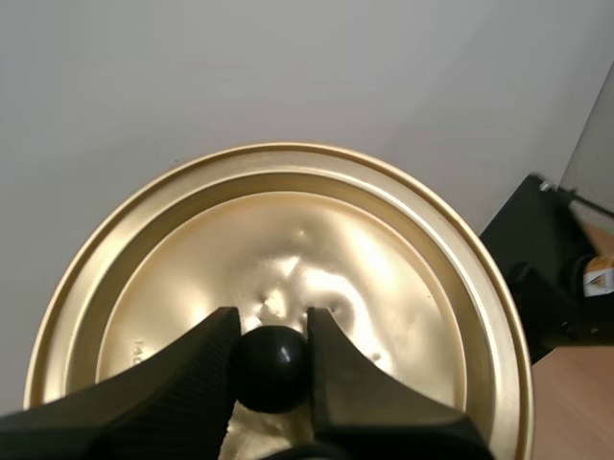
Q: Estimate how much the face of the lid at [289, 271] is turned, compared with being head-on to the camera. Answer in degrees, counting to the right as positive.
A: -5
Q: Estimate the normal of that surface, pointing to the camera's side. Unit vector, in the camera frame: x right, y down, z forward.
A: x=-0.04, y=-0.22, z=-0.97
